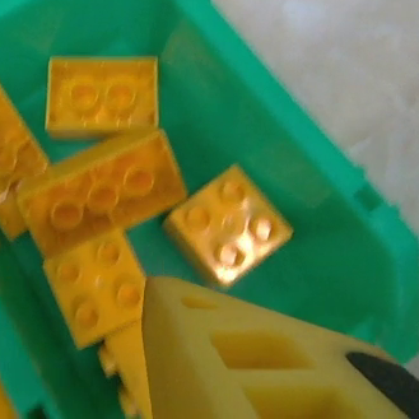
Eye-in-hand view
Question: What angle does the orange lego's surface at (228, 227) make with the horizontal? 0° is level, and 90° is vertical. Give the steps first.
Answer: Normal (right, down, forward): (0.20, -0.11, -0.97)
Up: (0.17, -0.12, -0.98)
Result: 2°

